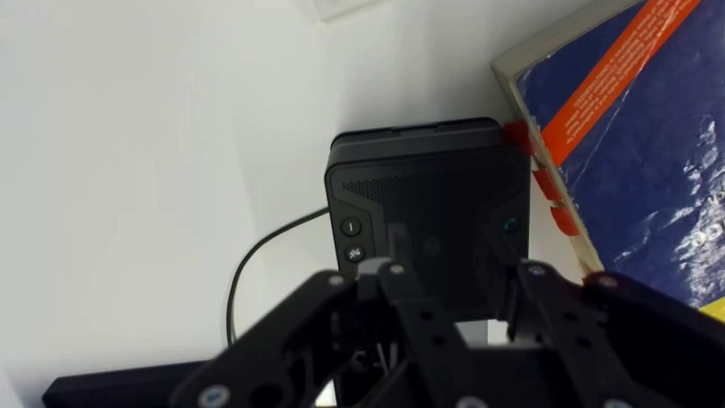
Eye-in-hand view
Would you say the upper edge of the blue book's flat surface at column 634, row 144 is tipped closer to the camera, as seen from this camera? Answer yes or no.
Yes.

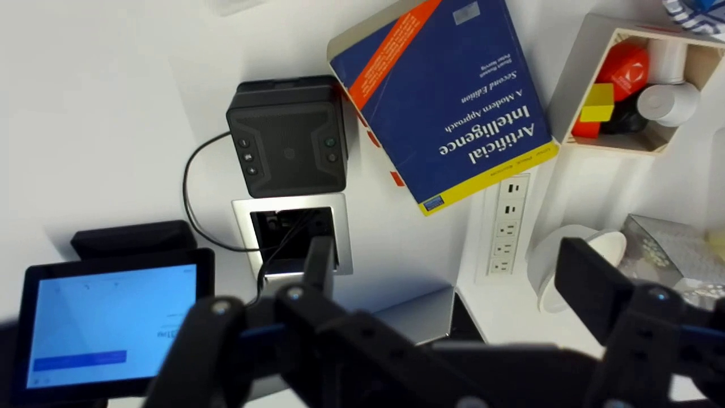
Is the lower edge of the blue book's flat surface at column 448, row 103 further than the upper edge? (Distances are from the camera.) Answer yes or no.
Yes.

